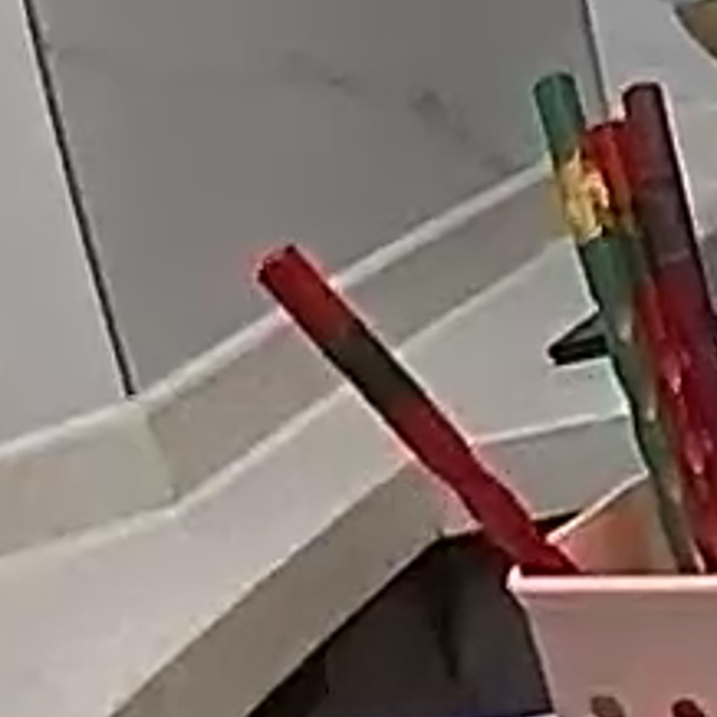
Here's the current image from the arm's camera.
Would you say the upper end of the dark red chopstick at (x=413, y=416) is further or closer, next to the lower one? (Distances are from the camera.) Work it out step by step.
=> Ends: upper (x=268, y=251); lower (x=560, y=583)
Axis, lower to upper (right, down, forward): [-0.65, -0.73, -0.22]
Result: Closer.
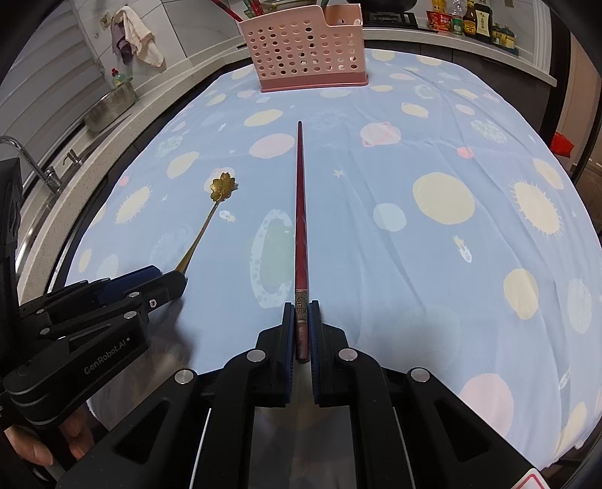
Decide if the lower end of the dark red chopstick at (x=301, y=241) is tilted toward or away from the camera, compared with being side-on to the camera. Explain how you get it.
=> Ends: lower (x=302, y=362); upper (x=299, y=121)
Axis, upper to lower (right, down, forward): [0.01, 0.82, -0.58]
Result: Toward.
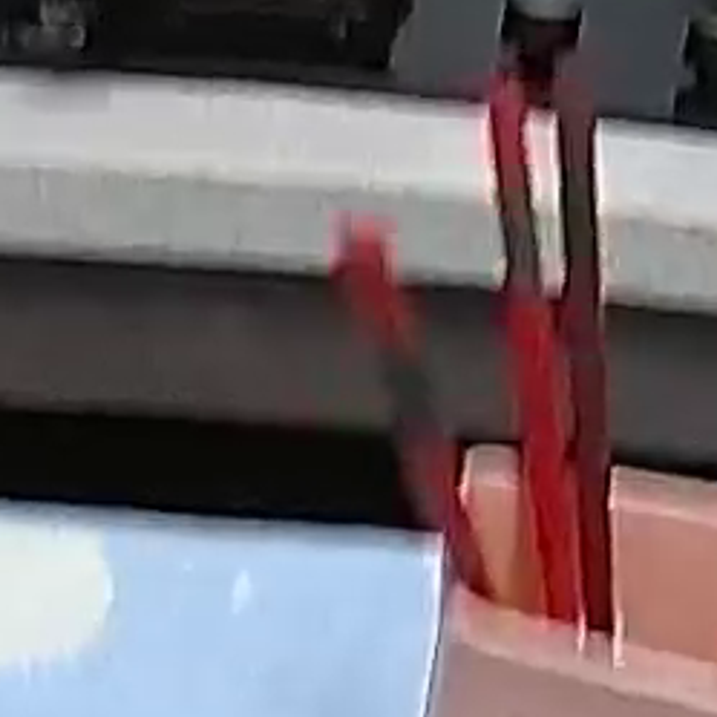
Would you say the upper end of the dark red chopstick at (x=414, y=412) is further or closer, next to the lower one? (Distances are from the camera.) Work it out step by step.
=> Ends: upper (x=353, y=219); lower (x=475, y=607)
Axis, lower to upper (right, down, forward): [-0.25, -0.75, -0.61]
Result: Closer.
